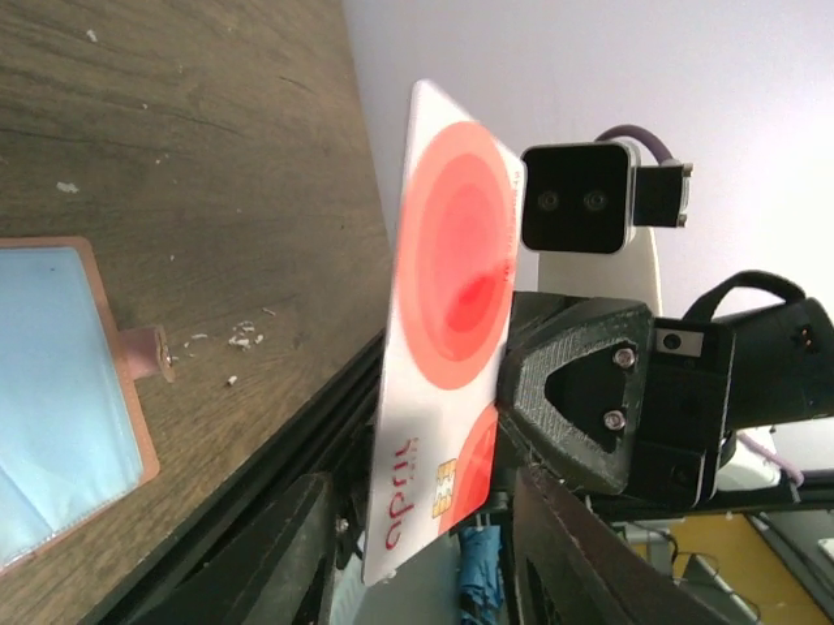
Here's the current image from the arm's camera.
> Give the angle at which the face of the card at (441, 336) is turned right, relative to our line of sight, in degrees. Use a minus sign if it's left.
60
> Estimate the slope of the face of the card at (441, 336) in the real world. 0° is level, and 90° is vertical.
24 deg.
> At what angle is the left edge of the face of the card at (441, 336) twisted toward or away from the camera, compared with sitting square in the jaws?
Toward by 58 deg.
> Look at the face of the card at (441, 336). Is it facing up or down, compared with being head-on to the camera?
Down.
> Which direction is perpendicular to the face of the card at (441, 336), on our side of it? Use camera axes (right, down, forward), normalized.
(0.84, 0.11, -0.53)
